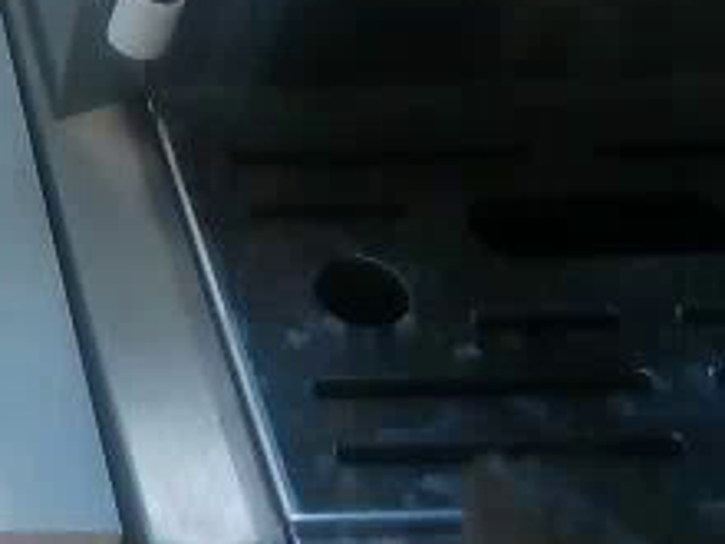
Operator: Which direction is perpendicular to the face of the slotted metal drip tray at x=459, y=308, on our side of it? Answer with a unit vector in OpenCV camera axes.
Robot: (0.25, -0.67, -0.70)
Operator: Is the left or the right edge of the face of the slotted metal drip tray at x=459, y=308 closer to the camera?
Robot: the left edge
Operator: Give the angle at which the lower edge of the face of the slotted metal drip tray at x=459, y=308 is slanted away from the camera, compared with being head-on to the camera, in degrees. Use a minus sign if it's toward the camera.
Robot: -43
